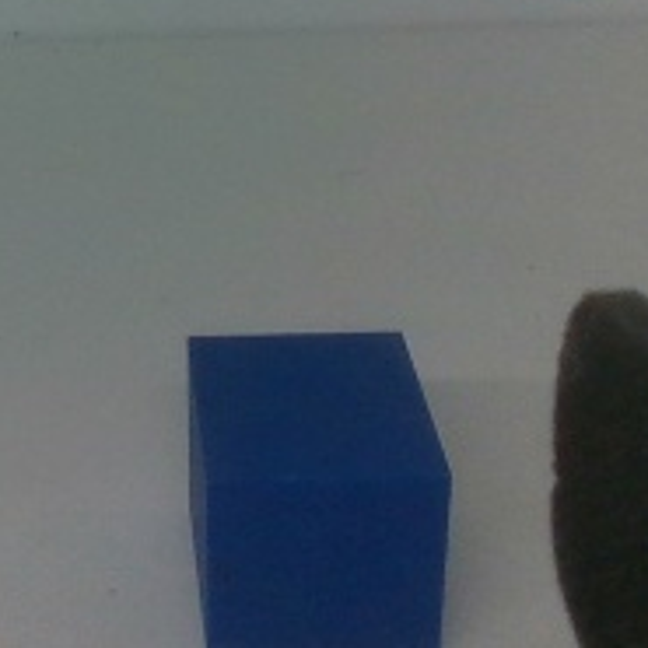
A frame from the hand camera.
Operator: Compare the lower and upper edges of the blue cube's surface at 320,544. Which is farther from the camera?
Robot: Lower
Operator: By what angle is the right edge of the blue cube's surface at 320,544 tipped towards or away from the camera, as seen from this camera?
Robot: Away by 9°
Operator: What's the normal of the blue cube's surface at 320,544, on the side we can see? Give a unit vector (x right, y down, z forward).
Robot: (0.12, 0.62, -0.78)
